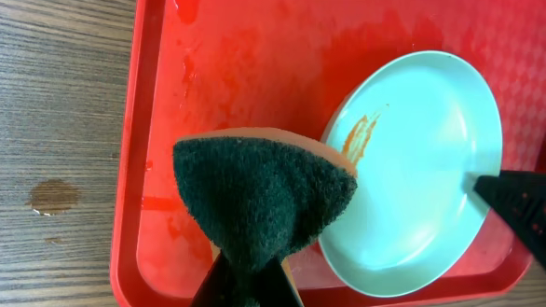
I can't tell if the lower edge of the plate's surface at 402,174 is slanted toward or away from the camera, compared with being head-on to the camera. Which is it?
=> away
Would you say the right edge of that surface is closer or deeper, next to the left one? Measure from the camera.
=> deeper
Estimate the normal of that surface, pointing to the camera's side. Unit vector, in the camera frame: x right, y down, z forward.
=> [0.38, 0.17, -0.91]
